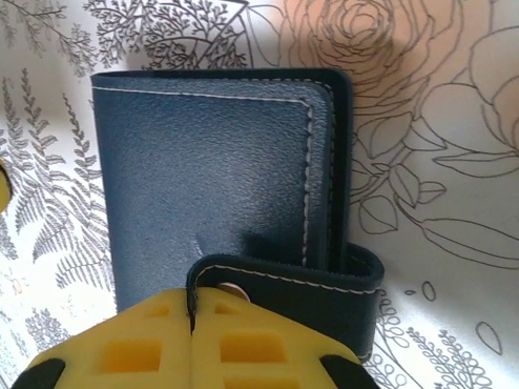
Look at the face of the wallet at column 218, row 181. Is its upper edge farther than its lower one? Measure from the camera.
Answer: No.
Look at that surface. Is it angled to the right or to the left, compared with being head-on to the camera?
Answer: Left.
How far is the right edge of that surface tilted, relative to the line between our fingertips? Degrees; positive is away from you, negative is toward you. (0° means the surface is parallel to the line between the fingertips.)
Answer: -39
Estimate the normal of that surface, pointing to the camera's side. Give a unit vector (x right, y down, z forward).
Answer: (-0.49, 0.33, -0.80)
